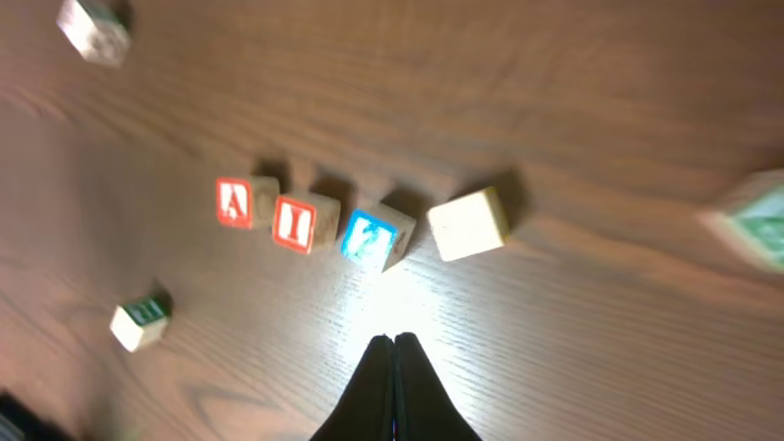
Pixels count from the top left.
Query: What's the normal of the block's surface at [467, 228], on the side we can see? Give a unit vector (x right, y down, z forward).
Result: (-0.40, 0.15, -0.90)
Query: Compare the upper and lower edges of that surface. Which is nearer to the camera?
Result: The upper edge
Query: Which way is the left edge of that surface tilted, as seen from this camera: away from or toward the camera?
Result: Away from the camera
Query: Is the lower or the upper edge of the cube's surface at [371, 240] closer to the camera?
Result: The upper edge
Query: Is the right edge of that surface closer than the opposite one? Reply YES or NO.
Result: YES
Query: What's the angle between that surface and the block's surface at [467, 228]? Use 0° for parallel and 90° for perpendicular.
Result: 0 degrees
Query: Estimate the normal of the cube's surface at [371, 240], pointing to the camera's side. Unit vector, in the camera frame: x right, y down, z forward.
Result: (-0.39, 0.15, -0.91)
